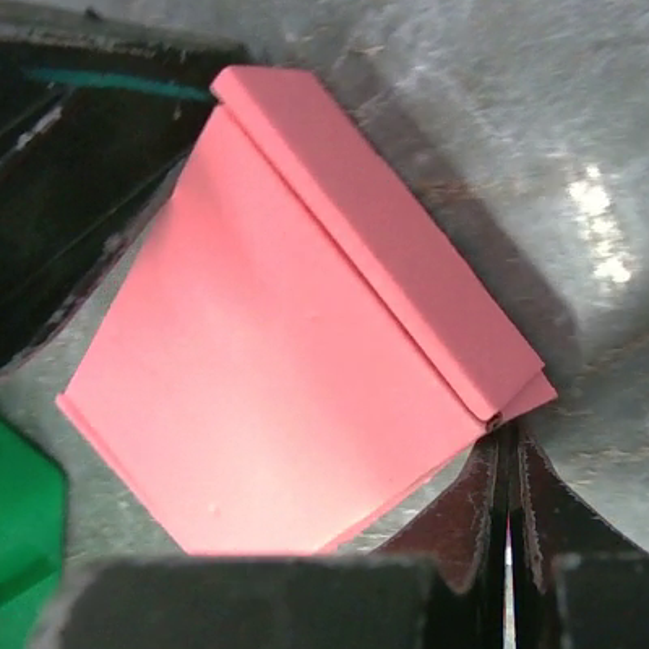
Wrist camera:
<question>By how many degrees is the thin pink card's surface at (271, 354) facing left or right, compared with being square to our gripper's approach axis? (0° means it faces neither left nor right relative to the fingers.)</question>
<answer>Left by 28°</answer>
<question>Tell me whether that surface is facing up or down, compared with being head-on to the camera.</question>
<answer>Down</answer>
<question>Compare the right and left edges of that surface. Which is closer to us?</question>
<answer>The right edge</answer>
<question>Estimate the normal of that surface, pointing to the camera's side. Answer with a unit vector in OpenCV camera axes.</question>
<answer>x=-0.64, y=0.32, z=-0.70</answer>
